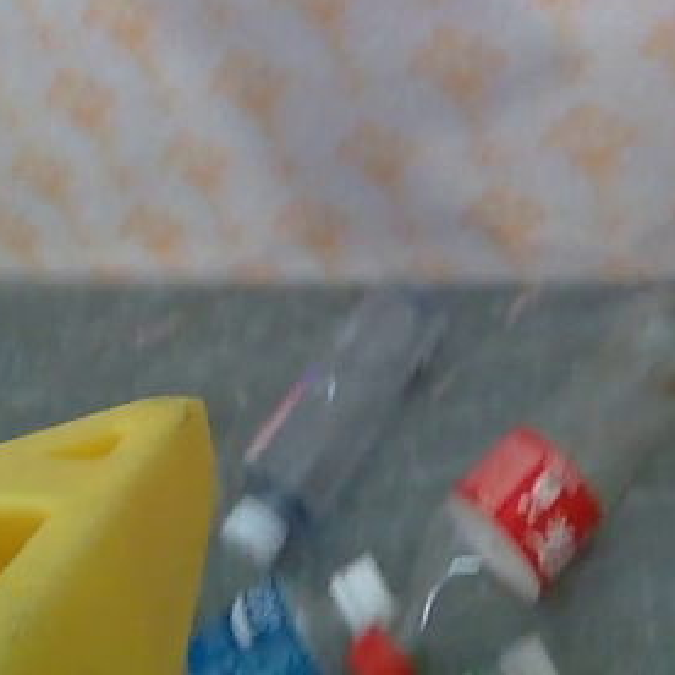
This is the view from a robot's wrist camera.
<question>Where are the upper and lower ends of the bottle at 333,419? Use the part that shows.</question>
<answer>417,292 and 239,559</answer>
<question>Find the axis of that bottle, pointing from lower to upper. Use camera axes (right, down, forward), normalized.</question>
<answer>(0.51, -0.70, 0.49)</answer>
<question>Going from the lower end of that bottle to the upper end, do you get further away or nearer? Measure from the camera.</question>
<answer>further away</answer>
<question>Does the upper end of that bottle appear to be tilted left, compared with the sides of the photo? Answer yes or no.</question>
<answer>no</answer>
